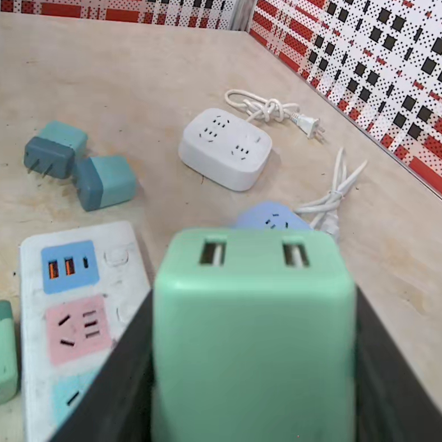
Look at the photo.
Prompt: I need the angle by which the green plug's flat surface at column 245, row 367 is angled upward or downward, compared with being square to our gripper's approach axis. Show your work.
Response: Normal (right, down, forward): x=-0.06, y=0.33, z=-0.94
Fingers: x=0.04, y=-0.69, z=0.72
Result: upward by 24°

